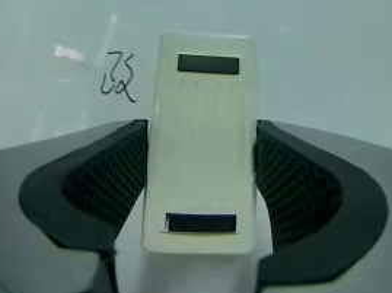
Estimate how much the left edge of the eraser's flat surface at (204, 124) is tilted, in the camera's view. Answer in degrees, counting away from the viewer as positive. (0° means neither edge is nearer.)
-2
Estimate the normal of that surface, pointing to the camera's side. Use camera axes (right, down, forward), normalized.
x=0.00, y=0.22, z=-0.98
